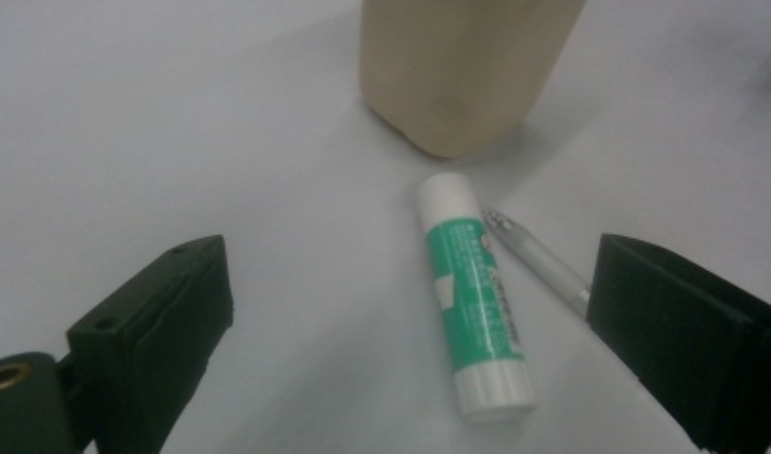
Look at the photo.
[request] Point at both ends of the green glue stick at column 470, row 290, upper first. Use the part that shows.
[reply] column 445, row 172 and column 497, row 420
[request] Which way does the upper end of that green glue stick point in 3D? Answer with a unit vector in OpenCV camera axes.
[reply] x=-0.07, y=-0.81, z=0.58
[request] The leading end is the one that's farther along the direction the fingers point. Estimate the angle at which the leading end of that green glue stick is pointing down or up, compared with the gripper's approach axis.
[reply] Up by 37 degrees
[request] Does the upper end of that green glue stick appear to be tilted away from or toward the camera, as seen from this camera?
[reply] Away from the camera
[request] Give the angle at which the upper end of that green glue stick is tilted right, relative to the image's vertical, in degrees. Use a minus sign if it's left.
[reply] -12
